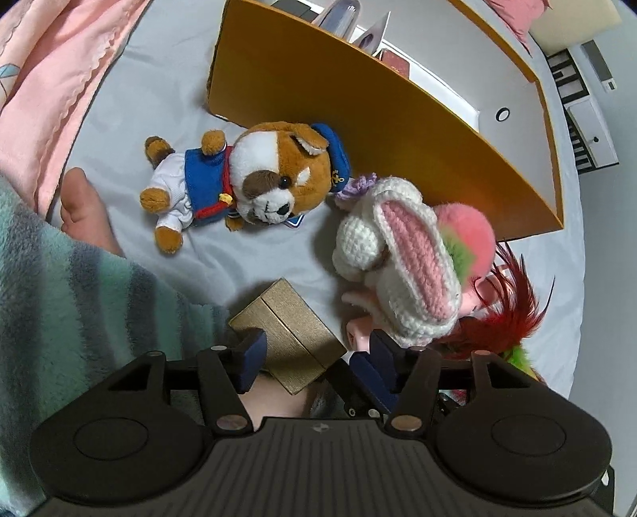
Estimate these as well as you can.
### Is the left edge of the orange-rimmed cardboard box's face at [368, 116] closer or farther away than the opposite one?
Farther away

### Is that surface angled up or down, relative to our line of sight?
Down

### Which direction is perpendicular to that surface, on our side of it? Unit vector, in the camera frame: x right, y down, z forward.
[-0.28, 0.92, -0.27]

